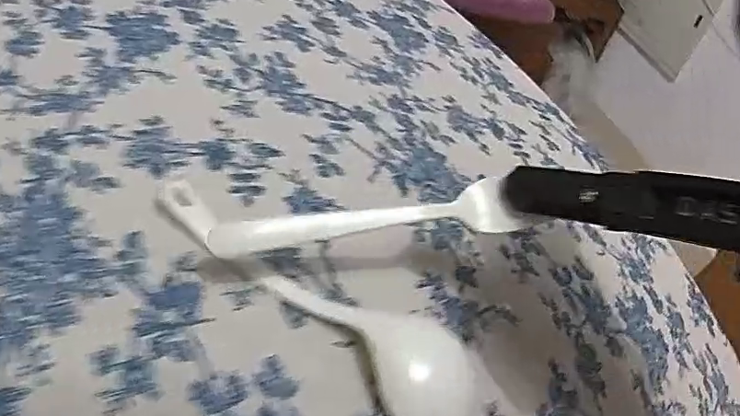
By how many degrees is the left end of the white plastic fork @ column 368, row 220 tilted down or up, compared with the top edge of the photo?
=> Down by 8 degrees.
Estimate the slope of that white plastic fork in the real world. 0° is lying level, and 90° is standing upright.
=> 16 degrees.
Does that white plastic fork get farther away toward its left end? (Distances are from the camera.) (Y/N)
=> N
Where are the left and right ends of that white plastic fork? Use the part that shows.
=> column 199, row 246 and column 536, row 199
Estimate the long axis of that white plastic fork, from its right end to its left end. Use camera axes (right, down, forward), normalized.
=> (-0.94, 0.14, -0.30)
